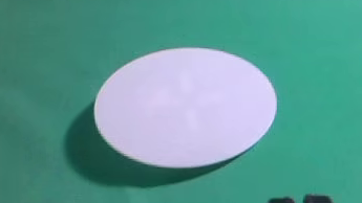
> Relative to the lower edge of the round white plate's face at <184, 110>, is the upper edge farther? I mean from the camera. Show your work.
Normal (right, down, forward): [-0.09, -0.74, -0.66]
Result: Yes.
